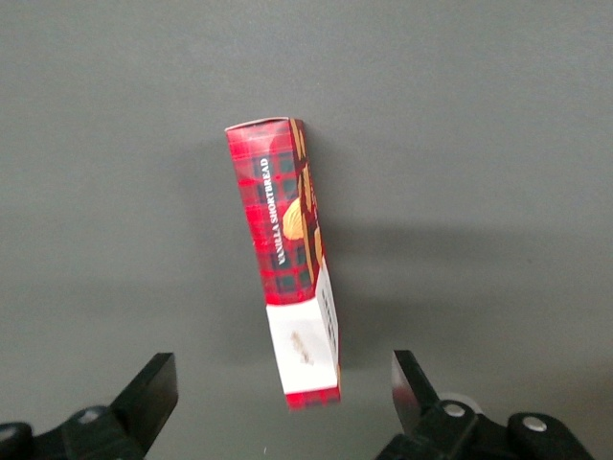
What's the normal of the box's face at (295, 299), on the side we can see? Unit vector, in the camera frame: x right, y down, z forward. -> x=0.05, y=0.26, z=-0.96
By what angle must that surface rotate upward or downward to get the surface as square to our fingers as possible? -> Turn it 6 degrees upward
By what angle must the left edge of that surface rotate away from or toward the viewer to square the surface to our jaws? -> Turn it 3 degrees away from the viewer
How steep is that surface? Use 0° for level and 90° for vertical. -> 5 degrees
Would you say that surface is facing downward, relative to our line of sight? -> Yes
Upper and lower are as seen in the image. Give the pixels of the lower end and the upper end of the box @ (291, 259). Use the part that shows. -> (319, 405) and (264, 119)
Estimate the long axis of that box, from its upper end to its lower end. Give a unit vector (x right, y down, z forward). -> x=0.17, y=0.96, z=0.23
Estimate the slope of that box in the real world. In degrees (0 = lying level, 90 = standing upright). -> 1 degree
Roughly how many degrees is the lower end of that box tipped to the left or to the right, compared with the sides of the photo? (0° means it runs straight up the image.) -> 11 degrees to the right
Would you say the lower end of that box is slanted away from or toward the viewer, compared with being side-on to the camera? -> Away from the viewer
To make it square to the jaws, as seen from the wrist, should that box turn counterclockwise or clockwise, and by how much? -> Turn it 9 degrees clockwise
